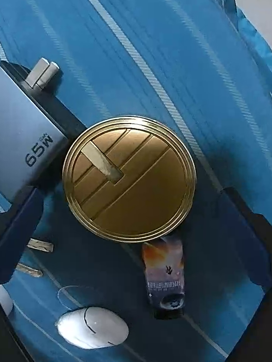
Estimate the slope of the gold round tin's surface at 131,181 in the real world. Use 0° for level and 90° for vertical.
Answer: 1 degree
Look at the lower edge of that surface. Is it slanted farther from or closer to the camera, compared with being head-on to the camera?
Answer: farther from the camera
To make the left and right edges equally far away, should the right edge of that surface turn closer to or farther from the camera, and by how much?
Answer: turn it farther from the camera by 4 degrees
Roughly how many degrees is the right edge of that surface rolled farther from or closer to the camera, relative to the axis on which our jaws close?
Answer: closer to the camera by 5 degrees
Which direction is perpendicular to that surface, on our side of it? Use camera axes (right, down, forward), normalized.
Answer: (-0.05, 0.29, -0.95)
